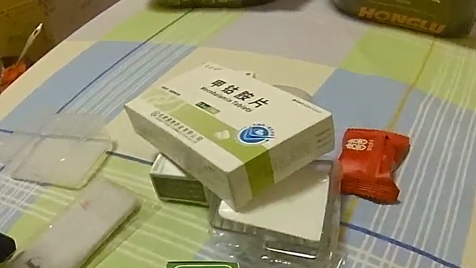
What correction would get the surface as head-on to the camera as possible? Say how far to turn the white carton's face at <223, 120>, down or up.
Turn it 57 degrees down.
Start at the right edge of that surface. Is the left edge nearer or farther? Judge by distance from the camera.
Farther.
